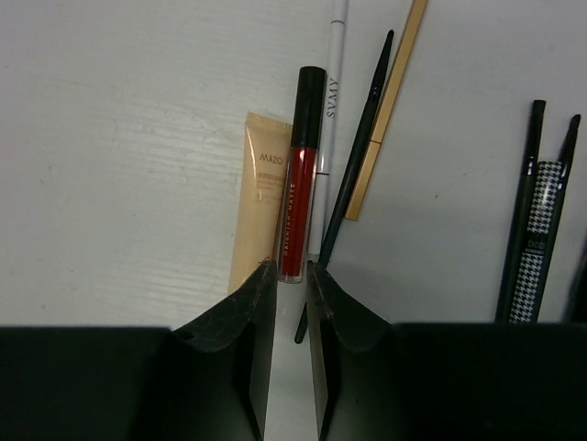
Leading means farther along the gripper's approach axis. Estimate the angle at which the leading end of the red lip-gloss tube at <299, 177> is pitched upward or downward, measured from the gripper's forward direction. 44° up
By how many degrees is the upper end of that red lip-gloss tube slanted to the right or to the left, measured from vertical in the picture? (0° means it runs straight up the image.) 7° right
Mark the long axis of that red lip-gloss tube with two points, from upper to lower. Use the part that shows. <313, 66> and <287, 282>
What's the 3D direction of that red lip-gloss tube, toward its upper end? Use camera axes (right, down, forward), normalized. x=0.12, y=-0.99, z=-0.06
